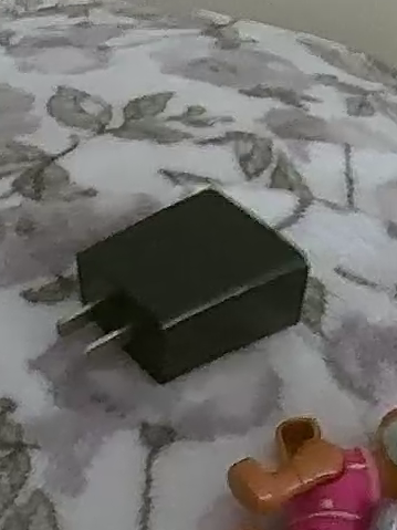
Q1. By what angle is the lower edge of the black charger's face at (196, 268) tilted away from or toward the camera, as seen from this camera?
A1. 45 degrees toward the camera.

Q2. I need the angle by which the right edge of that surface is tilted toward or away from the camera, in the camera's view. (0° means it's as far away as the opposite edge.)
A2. 5 degrees away from the camera.

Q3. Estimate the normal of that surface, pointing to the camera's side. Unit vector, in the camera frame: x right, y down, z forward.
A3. [0.07, -0.71, -0.70]

